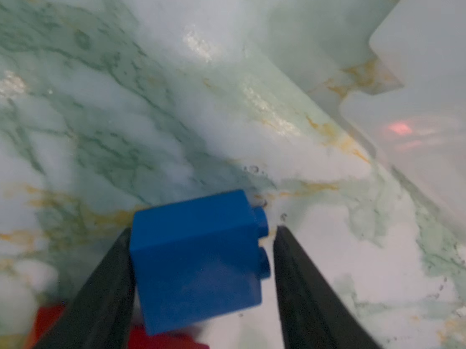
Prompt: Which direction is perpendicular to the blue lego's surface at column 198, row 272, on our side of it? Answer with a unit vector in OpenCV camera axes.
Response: x=0.26, y=0.47, z=-0.85

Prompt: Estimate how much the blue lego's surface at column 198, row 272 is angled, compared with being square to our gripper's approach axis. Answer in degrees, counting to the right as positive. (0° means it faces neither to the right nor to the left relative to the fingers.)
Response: 9

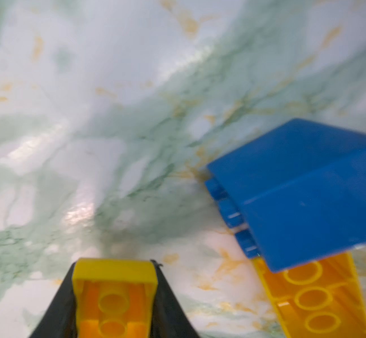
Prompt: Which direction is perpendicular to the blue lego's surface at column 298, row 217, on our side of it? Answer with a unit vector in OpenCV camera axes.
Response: x=0.19, y=0.38, z=-0.91

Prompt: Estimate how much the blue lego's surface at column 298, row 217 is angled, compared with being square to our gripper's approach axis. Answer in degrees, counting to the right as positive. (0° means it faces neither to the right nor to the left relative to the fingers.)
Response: -9

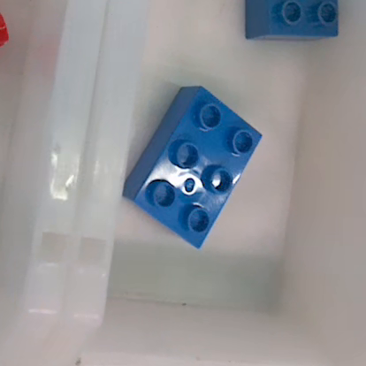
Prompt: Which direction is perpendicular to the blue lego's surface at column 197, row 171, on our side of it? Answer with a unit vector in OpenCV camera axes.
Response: x=0.37, y=0.09, z=-0.92

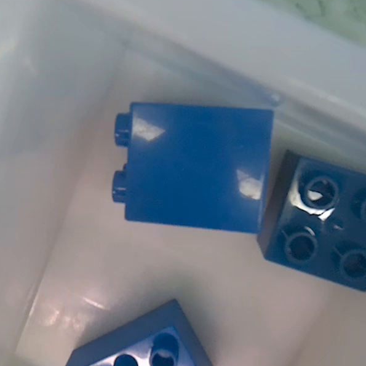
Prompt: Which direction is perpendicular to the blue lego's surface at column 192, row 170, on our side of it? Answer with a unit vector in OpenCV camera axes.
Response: x=-0.02, y=0.16, z=-0.99

